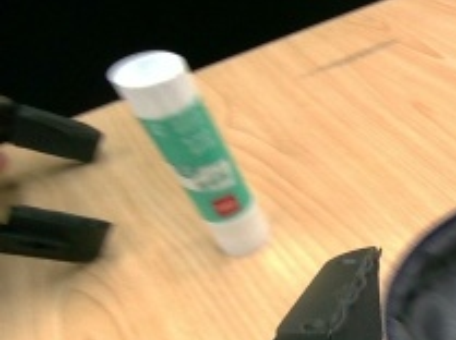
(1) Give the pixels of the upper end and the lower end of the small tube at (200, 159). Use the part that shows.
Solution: (135, 54) and (255, 248)
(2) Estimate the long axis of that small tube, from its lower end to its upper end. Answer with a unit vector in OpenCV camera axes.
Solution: x=-0.38, y=-0.76, z=-0.53
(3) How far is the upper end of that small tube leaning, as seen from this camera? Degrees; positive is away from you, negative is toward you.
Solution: -31
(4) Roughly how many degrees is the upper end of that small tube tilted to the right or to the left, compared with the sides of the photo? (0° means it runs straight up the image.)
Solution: Left by 32°
